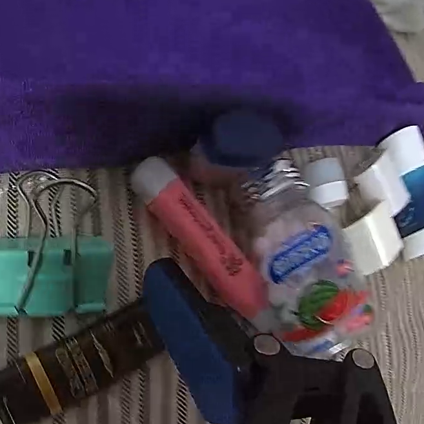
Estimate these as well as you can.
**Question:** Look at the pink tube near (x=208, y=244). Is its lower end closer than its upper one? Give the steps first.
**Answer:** Ends: lower (x=272, y=325); upper (x=138, y=166)
Axis, upper to lower (right, down, forward): [0.68, 0.73, 0.12]
Result: no

